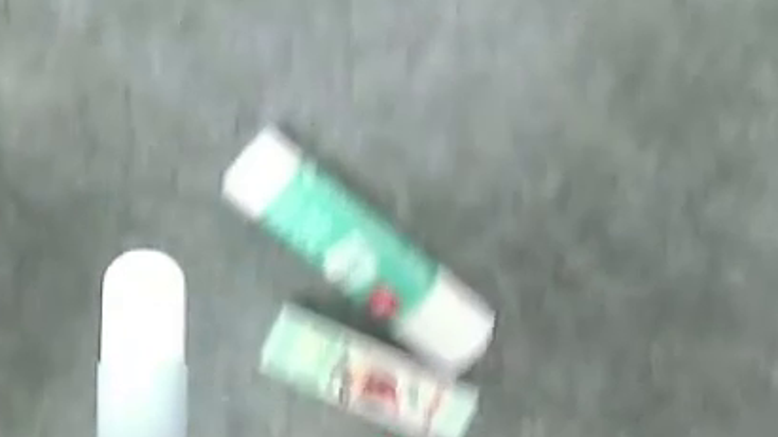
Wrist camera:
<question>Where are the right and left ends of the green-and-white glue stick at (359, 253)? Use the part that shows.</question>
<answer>(483, 351) and (239, 157)</answer>
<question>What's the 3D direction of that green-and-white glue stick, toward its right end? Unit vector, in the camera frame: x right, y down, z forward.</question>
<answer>[0.76, 0.62, 0.17]</answer>
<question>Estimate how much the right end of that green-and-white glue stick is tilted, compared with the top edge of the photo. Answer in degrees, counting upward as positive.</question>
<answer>-38</answer>
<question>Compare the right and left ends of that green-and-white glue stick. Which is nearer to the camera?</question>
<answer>left</answer>
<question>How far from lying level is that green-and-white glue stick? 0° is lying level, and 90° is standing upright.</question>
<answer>1°</answer>
